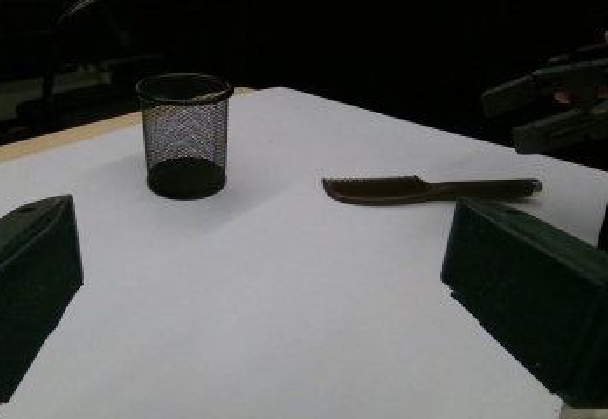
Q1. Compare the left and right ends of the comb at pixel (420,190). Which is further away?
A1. Right.

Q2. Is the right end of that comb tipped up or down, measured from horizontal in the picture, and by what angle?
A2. 1° up.

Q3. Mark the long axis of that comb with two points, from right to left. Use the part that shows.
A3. (542,189) and (322,191)

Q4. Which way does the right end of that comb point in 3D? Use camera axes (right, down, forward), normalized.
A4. [0.98, -0.01, 0.19]

